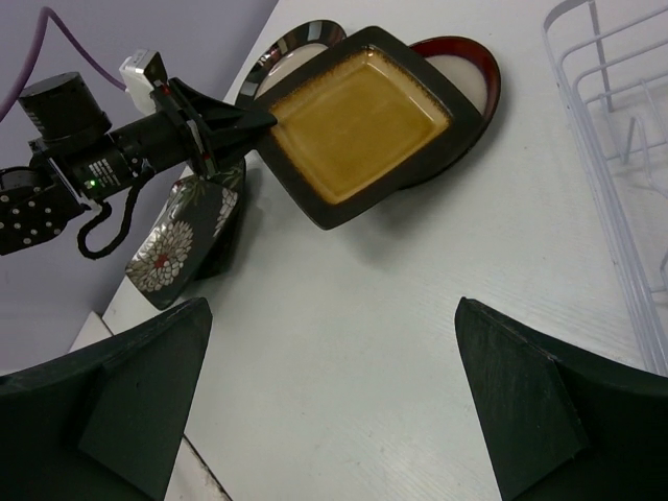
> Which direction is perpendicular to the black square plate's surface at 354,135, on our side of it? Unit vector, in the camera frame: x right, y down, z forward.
x=-0.18, y=-0.42, z=-0.89
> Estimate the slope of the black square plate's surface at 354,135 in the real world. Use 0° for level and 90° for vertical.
24 deg.
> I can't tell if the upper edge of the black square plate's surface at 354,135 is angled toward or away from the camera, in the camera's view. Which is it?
Away.
